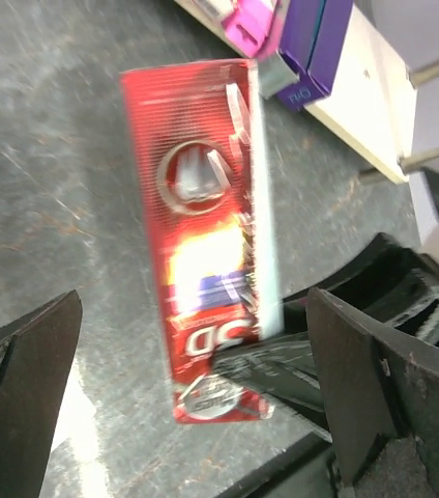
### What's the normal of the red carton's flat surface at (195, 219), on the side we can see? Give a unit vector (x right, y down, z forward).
[0.08, 0.38, -0.92]

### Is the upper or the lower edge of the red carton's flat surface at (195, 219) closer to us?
Upper.

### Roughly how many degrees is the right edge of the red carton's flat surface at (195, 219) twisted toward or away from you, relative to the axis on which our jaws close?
Away by 2 degrees.

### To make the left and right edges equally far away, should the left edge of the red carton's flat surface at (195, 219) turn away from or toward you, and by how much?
Turn it away from me by 1 degree.

